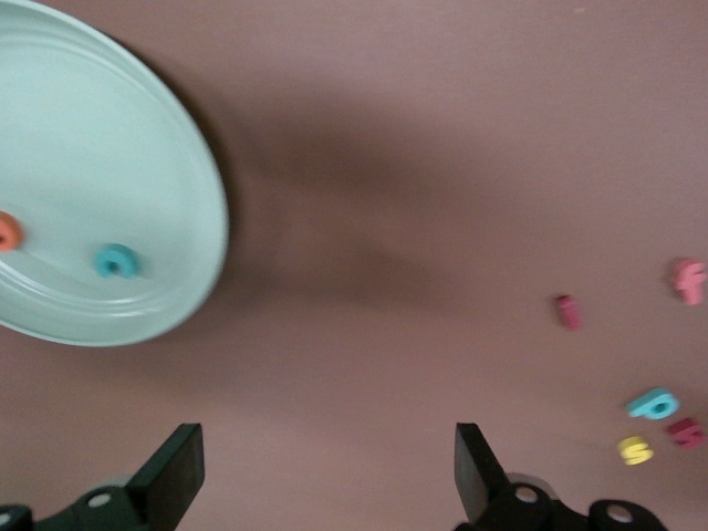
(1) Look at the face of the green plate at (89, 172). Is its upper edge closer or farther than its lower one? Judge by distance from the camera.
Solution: closer
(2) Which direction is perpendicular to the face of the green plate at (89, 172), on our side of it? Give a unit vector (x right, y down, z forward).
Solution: x=-0.04, y=0.44, z=-0.90
